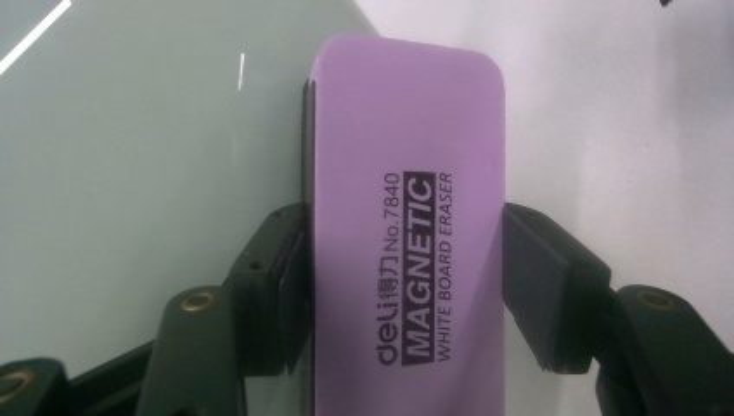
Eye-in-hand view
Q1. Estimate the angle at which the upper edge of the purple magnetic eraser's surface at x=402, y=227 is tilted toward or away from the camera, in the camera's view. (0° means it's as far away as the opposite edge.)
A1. 2 degrees away from the camera.

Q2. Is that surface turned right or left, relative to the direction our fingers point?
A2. Right.

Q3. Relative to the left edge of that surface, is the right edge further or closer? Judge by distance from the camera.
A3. Further.

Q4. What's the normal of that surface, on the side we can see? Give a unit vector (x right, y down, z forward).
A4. [0.20, -0.09, -0.98]

